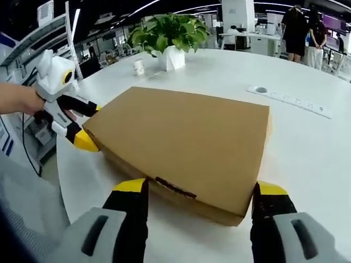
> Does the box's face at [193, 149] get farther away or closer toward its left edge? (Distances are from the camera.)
Farther away.
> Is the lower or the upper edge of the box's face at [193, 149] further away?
Upper.
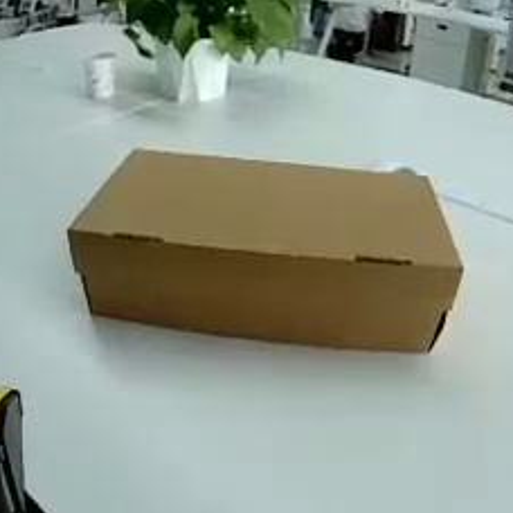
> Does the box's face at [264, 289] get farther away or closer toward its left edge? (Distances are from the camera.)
Farther away.
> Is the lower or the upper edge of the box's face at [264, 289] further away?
Lower.
